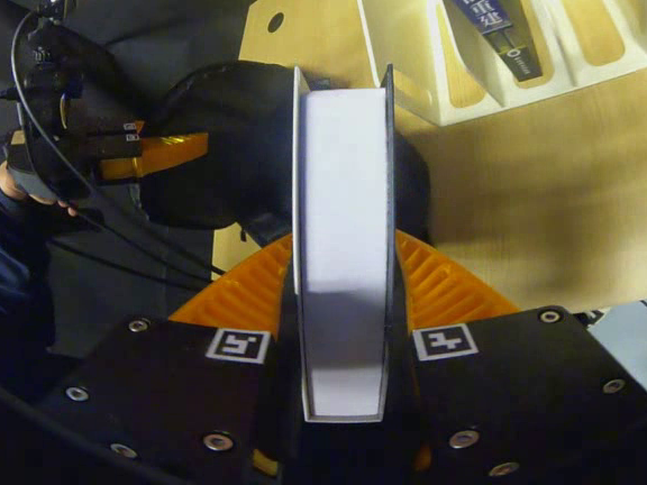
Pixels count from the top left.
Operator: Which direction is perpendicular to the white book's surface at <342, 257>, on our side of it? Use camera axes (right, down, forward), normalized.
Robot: x=-0.07, y=0.07, z=-0.99
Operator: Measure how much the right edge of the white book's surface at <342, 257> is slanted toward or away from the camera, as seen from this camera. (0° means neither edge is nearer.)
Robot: 1° toward
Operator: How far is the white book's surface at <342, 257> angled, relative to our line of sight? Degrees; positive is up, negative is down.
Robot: -7
